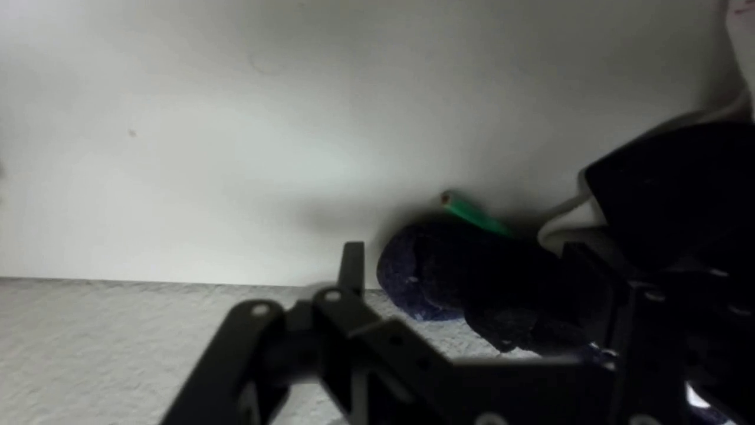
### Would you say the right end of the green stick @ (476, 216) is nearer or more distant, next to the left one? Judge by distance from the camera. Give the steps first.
Ends: right (512, 236); left (440, 196)
Axis, left to right (right, down, forward): x=0.79, y=0.38, z=0.48
Result: more distant

